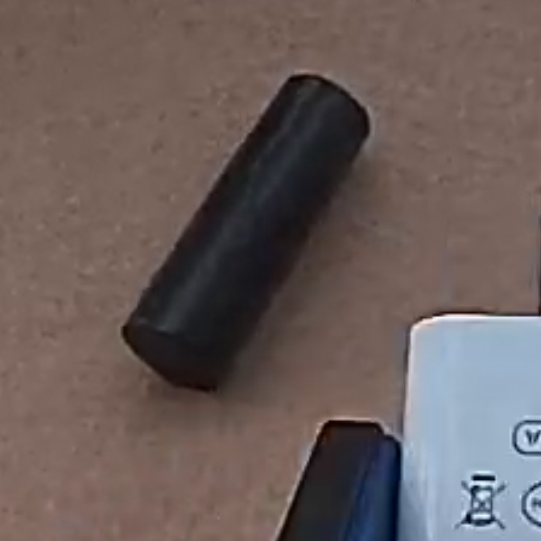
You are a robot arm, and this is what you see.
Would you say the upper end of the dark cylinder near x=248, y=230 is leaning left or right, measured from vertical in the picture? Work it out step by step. Ends: upper x=336, y=85; lower x=161, y=377
Result: right
